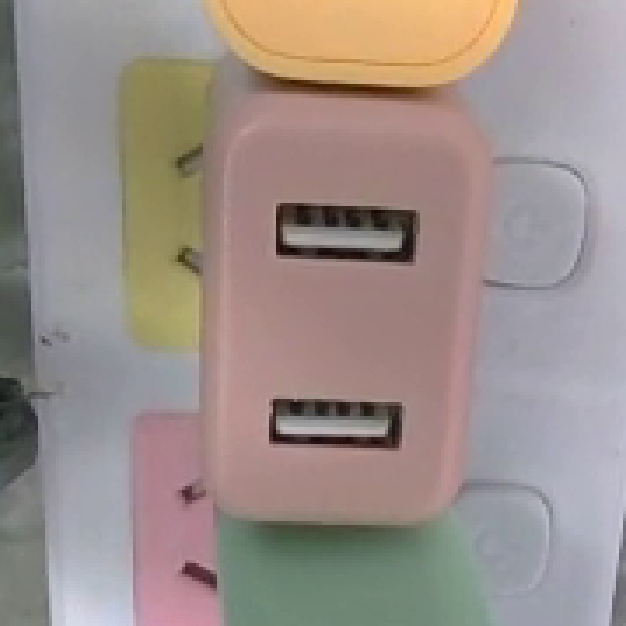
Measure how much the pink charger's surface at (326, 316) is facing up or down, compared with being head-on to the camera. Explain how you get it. Normal (right, down, forward): x=0.02, y=0.26, z=-0.96
Result: 15 deg down
